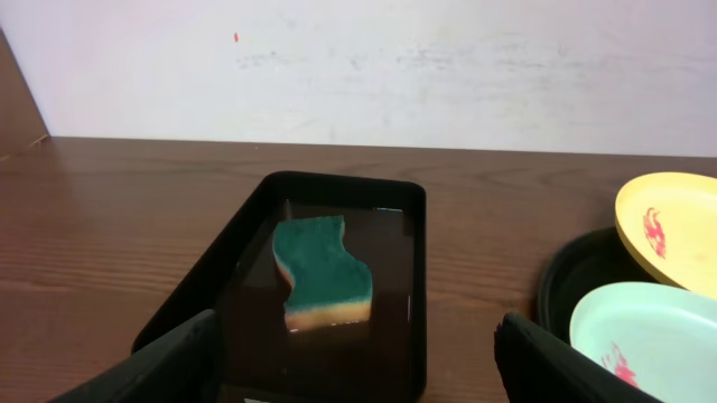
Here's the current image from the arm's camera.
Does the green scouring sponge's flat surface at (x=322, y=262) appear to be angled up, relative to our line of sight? yep
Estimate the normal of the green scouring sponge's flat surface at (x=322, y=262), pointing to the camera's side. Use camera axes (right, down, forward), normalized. (0.01, -0.82, -0.57)
